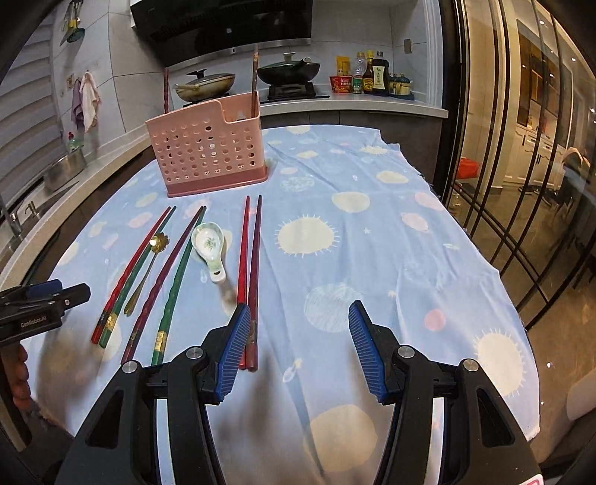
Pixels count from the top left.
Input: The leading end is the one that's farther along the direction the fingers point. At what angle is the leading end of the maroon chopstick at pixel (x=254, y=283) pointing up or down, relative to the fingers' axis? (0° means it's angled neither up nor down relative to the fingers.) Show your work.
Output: Ends: upper (x=259, y=194); lower (x=252, y=371)
Axis, lower to upper (right, down, forward): [-0.09, -0.64, 0.76]
Fingers: [0.00, -0.22, 0.98]
Result: Up by 28°.
